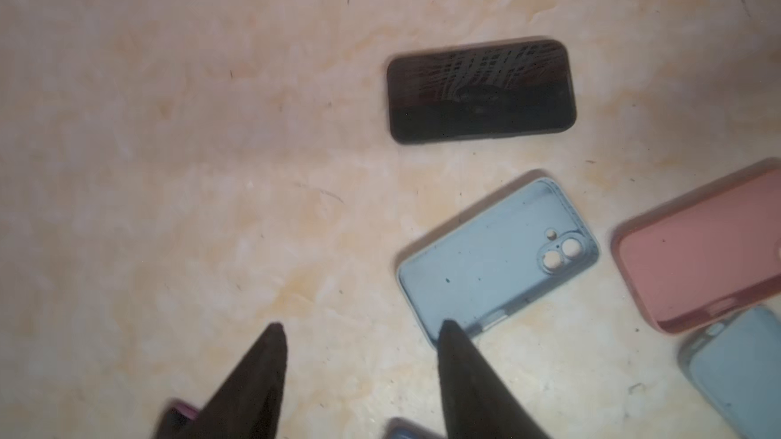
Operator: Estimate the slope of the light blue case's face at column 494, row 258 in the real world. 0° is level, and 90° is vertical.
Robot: 0°
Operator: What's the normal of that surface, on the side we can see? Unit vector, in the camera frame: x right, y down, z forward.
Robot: x=0.00, y=0.03, z=-1.00
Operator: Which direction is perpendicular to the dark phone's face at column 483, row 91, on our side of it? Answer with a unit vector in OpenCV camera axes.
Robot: x=-0.02, y=0.06, z=-1.00
